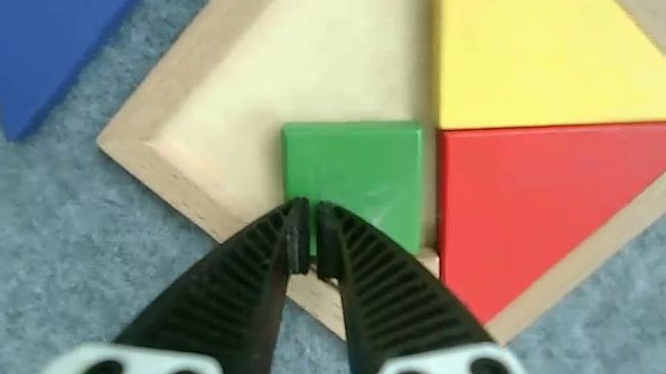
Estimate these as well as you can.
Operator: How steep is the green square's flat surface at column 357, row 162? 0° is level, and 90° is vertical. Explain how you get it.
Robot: Normal (right, down, forward): (-0.02, 0.26, -0.97)
Up: (-0.01, 0.42, -0.91)
Result: 10 degrees.
